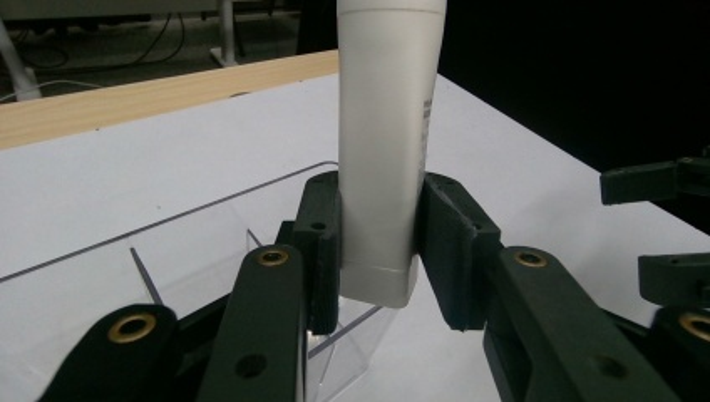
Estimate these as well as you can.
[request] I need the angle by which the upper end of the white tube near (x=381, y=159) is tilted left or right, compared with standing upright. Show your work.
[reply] Ends: upper (x=385, y=0); lower (x=377, y=306)
Axis, lower to upper (right, down, forward): x=0.00, y=-0.95, z=-0.31
Up: x=0.20, y=-0.69, z=-0.69
Result: Left by 18°.
